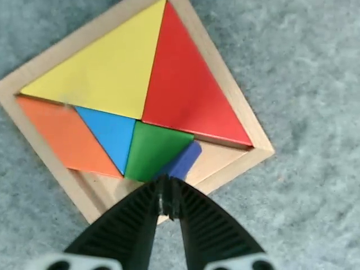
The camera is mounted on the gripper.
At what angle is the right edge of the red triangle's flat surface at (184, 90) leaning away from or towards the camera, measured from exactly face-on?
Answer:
4 deg away from the camera.
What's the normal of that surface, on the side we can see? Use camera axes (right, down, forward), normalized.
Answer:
[0.06, 0.13, -0.99]
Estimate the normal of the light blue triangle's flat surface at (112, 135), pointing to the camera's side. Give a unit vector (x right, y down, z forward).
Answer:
[0.03, 0.15, -0.99]
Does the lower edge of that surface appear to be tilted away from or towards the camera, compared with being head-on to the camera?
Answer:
Away from the camera.
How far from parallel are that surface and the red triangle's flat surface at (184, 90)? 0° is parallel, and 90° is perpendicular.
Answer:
2 deg.
